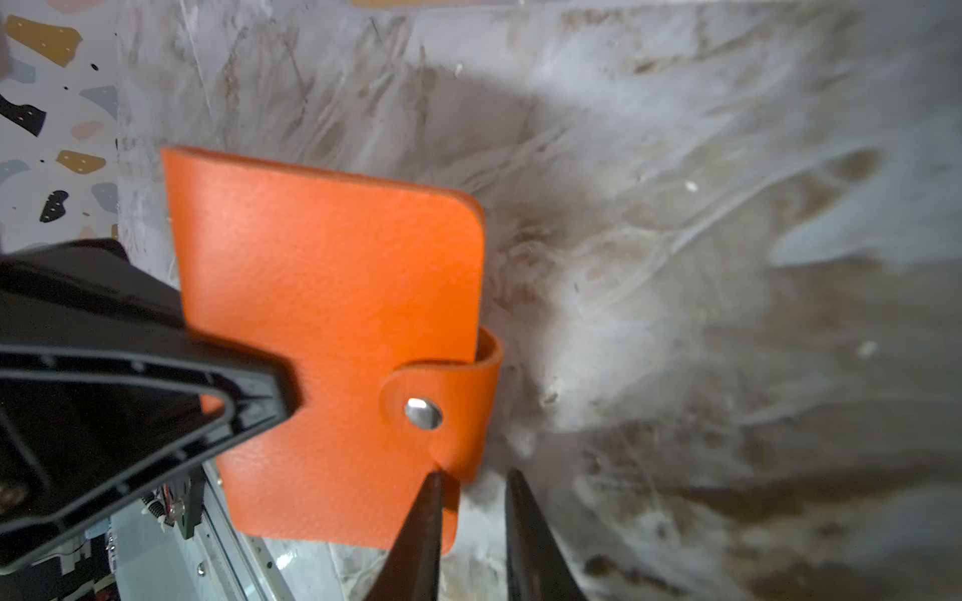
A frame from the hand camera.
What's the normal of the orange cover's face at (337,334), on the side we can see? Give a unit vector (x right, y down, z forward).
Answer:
x=-0.09, y=0.38, z=-0.92
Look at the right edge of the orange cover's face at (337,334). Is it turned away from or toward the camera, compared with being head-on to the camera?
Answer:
toward
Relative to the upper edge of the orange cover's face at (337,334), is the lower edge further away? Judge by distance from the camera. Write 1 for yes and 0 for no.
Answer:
1
